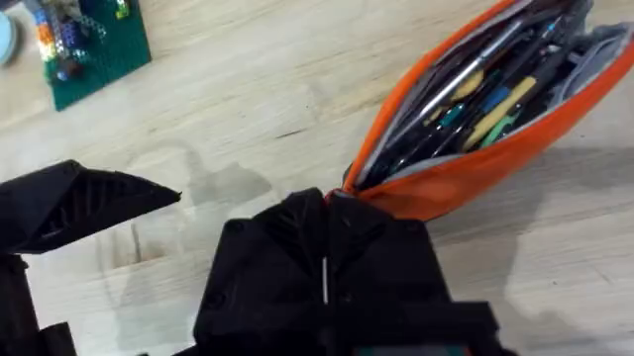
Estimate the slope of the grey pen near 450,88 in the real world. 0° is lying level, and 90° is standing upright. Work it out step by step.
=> Ends: right 526,18; left 386,147
Axis, left to right (right, down, forward): (0.72, -0.68, -0.12)
Up: (-0.34, -0.08, -0.94)
Result: 5 degrees
